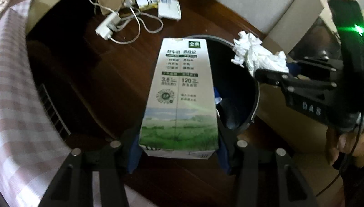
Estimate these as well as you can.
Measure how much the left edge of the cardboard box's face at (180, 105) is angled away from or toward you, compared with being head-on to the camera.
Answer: 0 degrees
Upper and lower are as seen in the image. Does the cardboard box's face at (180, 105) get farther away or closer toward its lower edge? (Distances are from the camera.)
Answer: closer
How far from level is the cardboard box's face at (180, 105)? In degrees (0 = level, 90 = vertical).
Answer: 22 degrees
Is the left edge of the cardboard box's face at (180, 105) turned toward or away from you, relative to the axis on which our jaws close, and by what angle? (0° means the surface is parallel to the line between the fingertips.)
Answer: 2 degrees away from me
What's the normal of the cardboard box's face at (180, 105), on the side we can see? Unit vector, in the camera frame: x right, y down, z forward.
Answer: [0.01, -0.53, -0.85]
